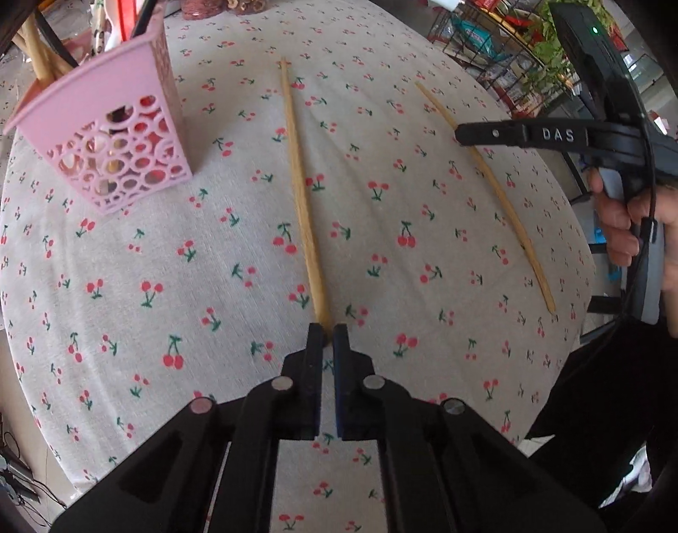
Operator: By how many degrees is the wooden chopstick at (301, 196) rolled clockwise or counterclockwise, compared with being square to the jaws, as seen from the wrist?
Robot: Counterclockwise by 11 degrees
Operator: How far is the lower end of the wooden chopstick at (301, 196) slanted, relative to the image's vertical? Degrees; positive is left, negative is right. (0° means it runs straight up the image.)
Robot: -9
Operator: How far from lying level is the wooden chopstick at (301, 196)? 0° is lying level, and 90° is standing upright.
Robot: 1 degree
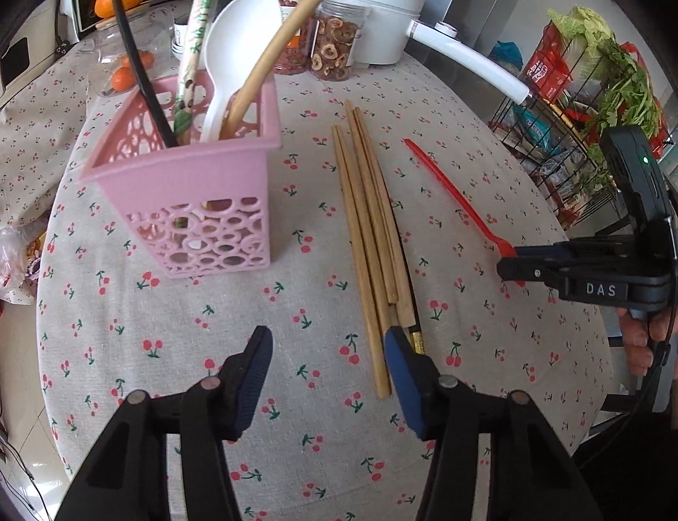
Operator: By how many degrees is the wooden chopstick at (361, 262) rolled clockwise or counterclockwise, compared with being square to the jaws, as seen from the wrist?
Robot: Counterclockwise by 8 degrees
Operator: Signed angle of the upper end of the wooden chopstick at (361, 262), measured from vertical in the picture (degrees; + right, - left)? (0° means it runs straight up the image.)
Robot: -10
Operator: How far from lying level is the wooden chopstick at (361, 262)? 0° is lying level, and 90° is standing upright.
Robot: 1 degree
